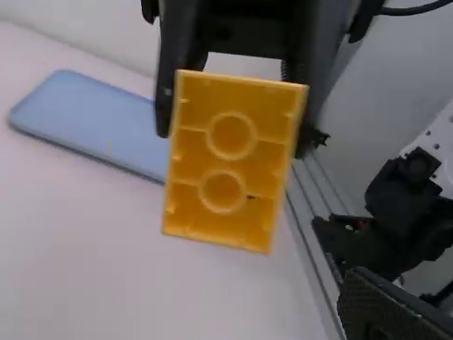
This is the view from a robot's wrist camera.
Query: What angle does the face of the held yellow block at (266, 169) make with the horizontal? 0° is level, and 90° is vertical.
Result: 84 degrees
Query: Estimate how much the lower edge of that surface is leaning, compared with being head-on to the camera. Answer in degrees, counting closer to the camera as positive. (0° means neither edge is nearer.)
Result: -22
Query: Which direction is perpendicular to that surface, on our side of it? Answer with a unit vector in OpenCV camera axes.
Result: x=-0.02, y=0.38, z=-0.93
